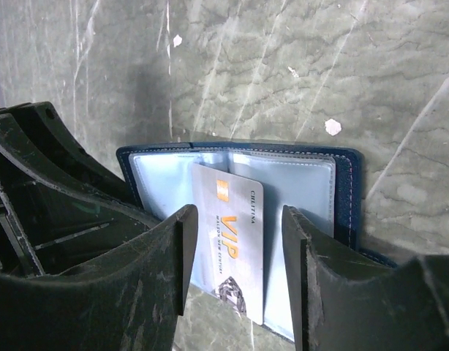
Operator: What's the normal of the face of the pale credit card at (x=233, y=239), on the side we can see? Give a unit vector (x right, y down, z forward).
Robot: [-0.71, 0.23, -0.67]
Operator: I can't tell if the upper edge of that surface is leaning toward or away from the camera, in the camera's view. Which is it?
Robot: Toward the camera
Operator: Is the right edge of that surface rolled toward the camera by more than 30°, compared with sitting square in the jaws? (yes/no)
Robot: Yes
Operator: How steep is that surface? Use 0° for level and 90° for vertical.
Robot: 2°
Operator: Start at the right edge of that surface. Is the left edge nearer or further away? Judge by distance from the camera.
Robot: Further away
